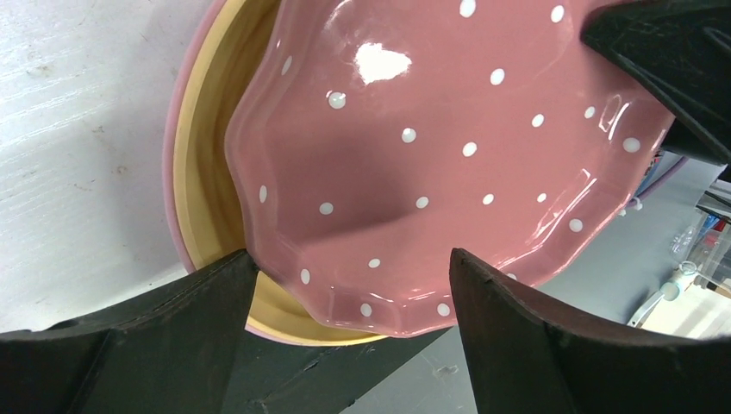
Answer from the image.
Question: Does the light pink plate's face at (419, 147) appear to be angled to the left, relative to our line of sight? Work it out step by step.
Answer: Normal (right, down, forward): (0.32, 0.51, -0.80)
Result: No

